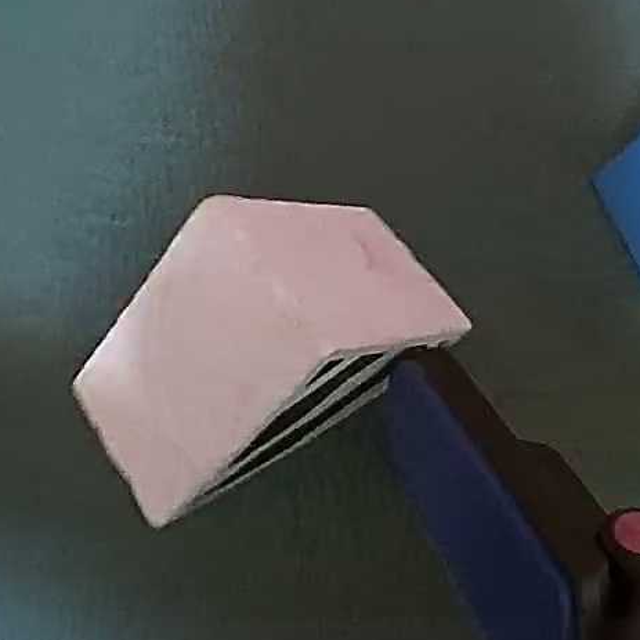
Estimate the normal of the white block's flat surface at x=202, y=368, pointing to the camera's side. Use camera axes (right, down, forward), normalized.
(-0.55, 0.00, -0.83)
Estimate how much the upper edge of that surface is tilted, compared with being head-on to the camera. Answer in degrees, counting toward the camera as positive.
2
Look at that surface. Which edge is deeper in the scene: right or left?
left
